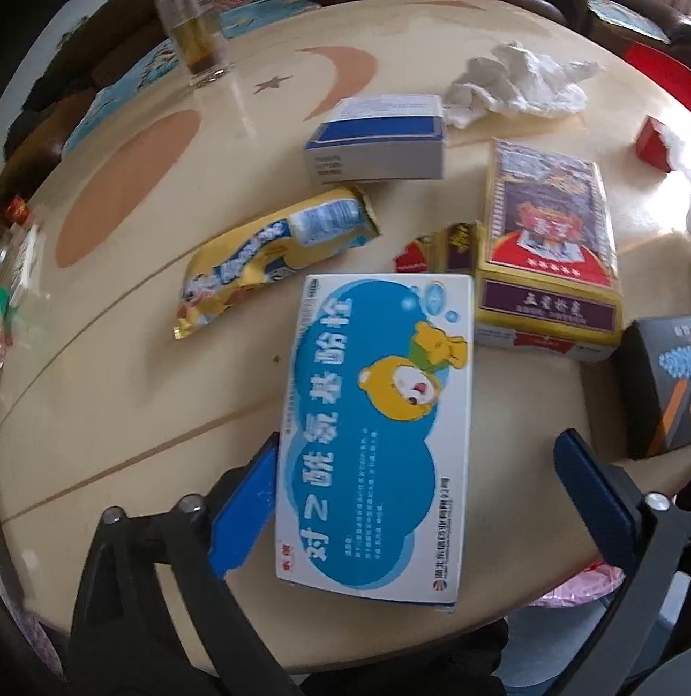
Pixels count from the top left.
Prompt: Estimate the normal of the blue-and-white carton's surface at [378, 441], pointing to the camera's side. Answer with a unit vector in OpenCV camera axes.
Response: (-0.27, -0.32, -0.91)

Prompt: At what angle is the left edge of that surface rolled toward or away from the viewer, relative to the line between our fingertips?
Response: 3° away from the viewer

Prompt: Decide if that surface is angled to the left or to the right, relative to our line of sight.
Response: to the left

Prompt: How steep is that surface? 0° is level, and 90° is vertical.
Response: 3°

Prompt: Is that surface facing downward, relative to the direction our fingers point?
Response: no

